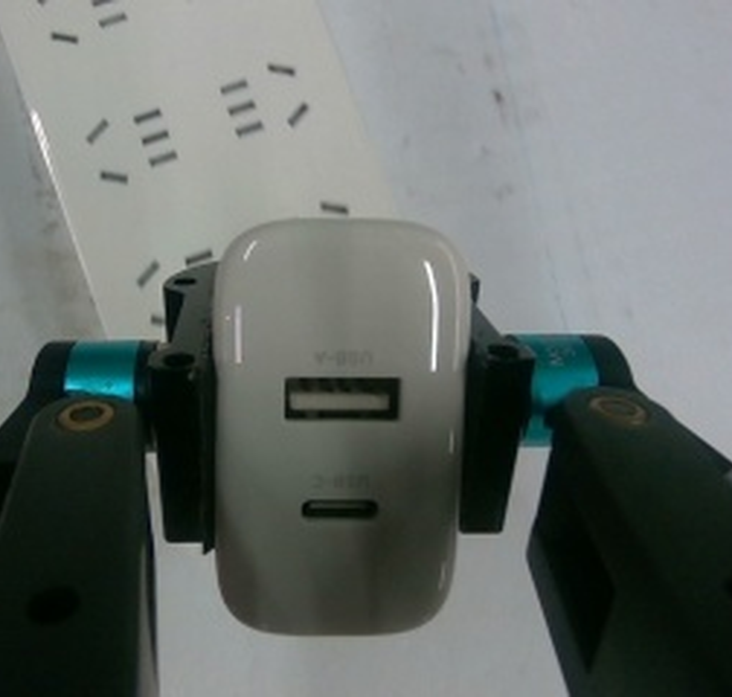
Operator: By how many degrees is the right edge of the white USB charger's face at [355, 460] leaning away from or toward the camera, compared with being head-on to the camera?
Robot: 5° away from the camera.
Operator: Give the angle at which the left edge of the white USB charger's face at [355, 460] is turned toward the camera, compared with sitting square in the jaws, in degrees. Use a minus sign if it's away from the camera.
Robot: -3
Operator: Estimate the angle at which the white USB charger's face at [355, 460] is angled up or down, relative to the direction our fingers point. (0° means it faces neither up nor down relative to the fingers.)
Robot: 10° up.
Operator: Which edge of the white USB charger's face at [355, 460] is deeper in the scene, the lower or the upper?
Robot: The lower edge.
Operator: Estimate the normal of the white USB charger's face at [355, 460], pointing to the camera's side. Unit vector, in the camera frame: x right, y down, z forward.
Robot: x=0.11, y=0.13, z=-0.99
